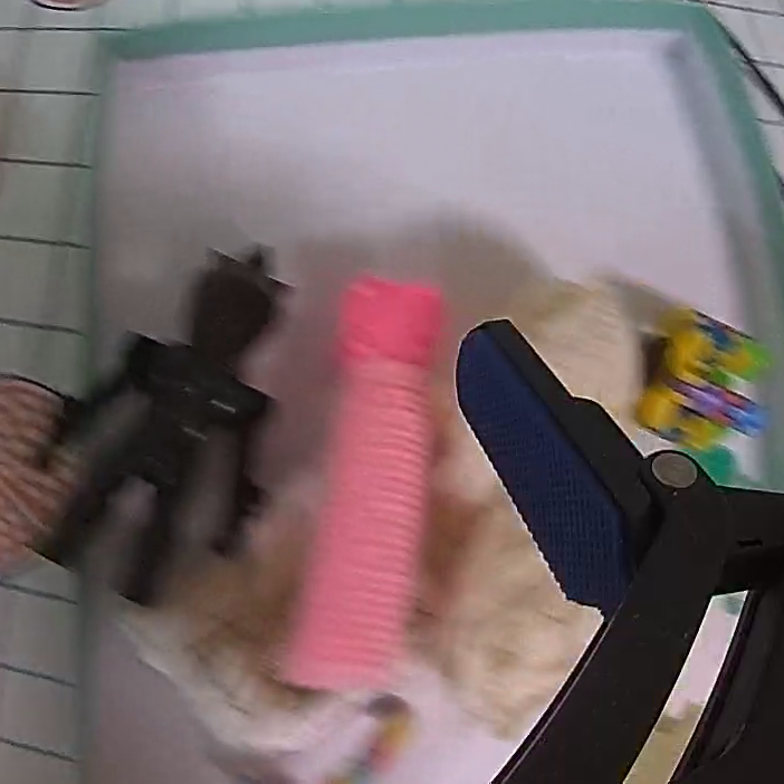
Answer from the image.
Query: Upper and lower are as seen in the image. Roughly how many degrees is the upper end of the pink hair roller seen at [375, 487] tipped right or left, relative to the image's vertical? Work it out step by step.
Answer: Ends: upper [392, 277]; lower [341, 691]
Result: right by 7°
